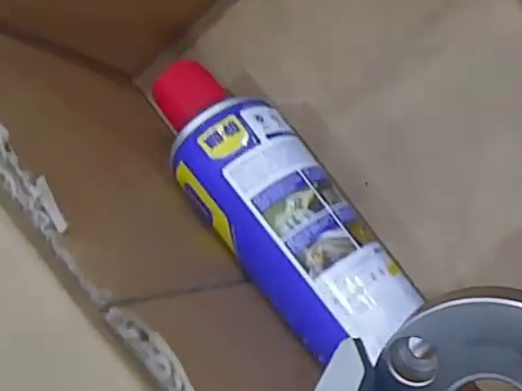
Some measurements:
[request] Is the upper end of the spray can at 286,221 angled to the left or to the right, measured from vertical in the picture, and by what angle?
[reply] 37° left.
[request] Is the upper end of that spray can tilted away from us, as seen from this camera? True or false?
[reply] True.
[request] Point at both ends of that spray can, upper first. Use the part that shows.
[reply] 169,67 and 383,350
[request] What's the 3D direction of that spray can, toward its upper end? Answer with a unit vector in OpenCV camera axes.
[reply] (-0.54, -0.77, 0.34)
